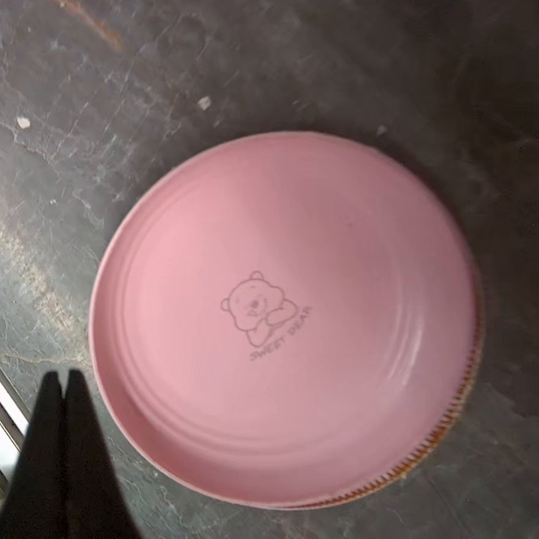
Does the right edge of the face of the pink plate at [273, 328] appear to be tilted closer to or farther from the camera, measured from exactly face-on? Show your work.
Normal (right, down, forward): (0.31, 0.31, -0.90)
Result: Farther from the camera
